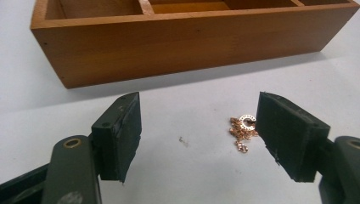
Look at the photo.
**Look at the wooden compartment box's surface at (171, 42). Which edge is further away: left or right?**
the right edge

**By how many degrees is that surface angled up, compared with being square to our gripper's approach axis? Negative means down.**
-38

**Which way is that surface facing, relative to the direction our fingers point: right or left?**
right

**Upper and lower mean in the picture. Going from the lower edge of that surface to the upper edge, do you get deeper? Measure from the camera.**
no

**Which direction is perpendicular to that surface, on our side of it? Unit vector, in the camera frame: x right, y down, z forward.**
x=0.30, y=0.79, z=-0.53

